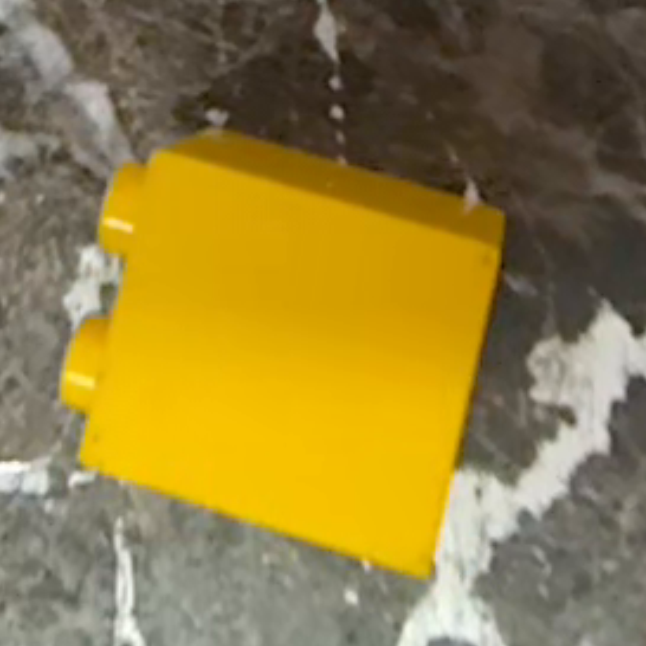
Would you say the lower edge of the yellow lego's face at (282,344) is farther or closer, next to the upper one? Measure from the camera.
Farther.
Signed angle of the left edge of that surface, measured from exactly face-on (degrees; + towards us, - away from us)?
-9
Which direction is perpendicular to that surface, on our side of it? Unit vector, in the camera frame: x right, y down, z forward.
[-0.13, 0.17, -0.98]
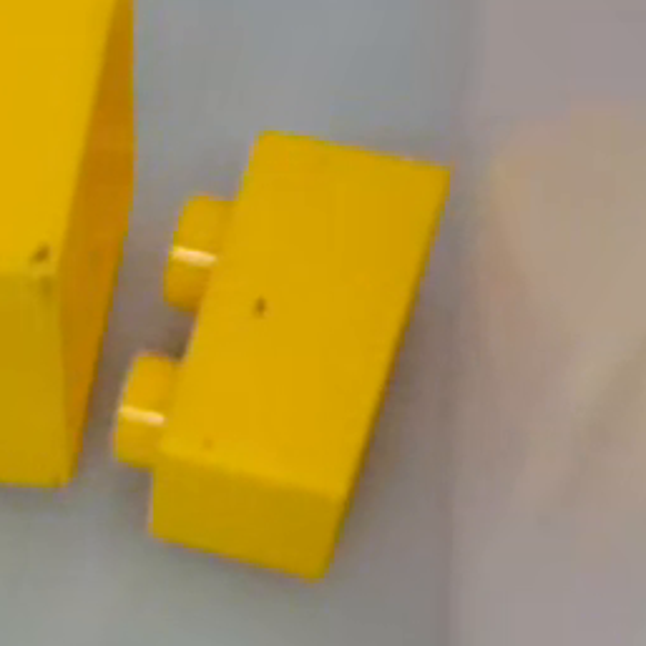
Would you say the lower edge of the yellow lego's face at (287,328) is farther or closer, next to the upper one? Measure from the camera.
Closer.
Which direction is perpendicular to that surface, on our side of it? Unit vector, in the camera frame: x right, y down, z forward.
[0.09, -0.55, -0.83]
